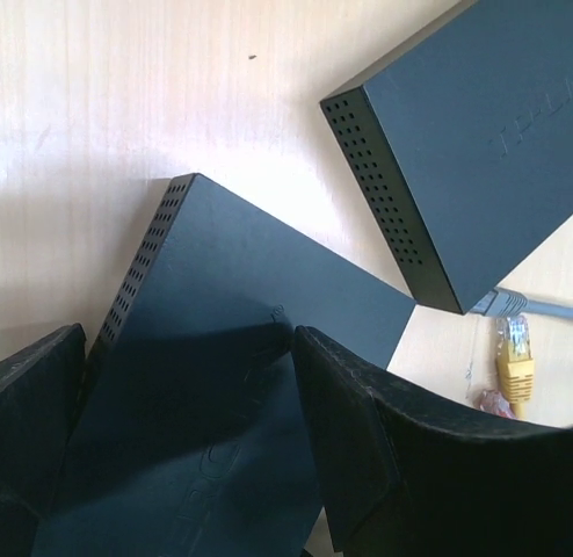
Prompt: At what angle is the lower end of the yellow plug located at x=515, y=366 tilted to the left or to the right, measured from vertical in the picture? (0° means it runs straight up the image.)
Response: To the right by 1°.

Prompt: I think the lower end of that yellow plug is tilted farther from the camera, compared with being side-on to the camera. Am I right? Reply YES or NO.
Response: YES

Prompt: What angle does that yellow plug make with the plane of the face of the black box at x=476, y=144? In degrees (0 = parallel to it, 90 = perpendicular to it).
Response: 2°.

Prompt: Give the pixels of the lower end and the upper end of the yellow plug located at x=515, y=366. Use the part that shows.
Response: x=516, y=418 and x=514, y=316

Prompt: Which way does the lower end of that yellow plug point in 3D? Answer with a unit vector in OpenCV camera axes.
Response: [0.11, 0.98, 0.18]

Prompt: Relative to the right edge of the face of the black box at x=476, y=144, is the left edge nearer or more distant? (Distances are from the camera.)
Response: Nearer.

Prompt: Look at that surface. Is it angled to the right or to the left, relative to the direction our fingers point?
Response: To the right.

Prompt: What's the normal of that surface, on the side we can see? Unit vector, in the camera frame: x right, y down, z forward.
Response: [0.49, 0.14, -0.86]

